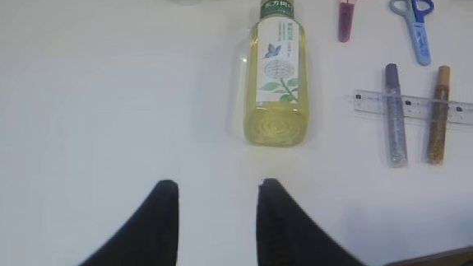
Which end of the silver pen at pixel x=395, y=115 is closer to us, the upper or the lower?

Lower

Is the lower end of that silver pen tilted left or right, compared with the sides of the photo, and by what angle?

5 deg right

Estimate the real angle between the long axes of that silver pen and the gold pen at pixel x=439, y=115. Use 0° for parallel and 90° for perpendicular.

12 deg

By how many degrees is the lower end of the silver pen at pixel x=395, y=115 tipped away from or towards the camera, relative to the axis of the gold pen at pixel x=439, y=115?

3 deg away

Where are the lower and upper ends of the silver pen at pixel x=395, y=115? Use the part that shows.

x=400, y=167 and x=390, y=63

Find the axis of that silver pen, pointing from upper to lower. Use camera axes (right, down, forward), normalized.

x=-0.17, y=0.82, z=-0.55

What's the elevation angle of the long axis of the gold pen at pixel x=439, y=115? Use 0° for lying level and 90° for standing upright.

0 deg

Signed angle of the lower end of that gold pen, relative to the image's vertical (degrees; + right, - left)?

-6

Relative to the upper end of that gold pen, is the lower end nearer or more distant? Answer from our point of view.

Nearer

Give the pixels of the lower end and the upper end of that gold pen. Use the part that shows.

x=434, y=164 and x=445, y=66

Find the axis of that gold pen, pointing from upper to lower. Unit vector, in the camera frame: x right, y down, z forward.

x=-0.36, y=0.77, z=-0.52

